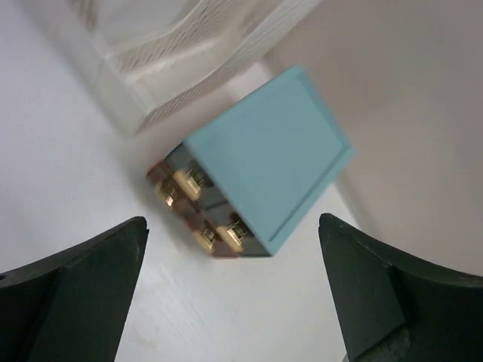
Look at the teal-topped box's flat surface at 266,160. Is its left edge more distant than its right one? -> no
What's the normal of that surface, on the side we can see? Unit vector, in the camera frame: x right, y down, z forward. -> [0.54, -0.21, -0.82]
